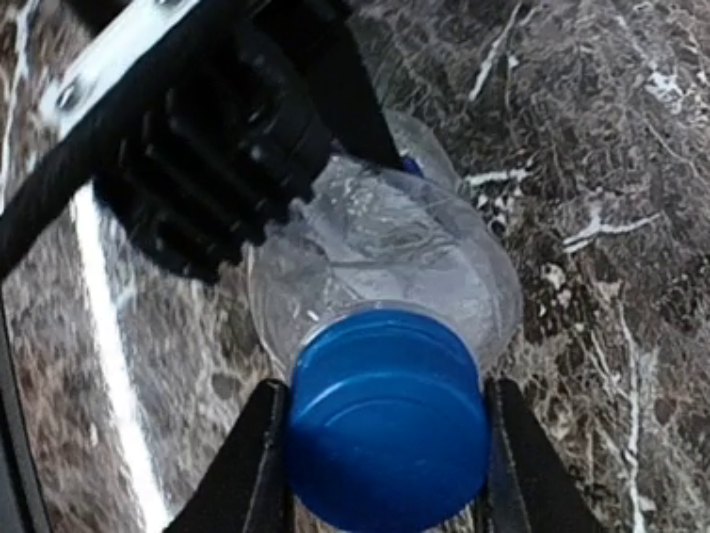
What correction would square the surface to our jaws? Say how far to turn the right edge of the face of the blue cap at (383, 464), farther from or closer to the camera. turn it 3° closer to the camera
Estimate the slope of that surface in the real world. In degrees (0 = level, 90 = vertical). 29°
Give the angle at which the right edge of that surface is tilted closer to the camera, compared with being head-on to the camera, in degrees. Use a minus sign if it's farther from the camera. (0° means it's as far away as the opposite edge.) -3
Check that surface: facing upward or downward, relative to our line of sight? down
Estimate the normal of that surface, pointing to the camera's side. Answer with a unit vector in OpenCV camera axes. x=0.01, y=0.33, z=-0.94
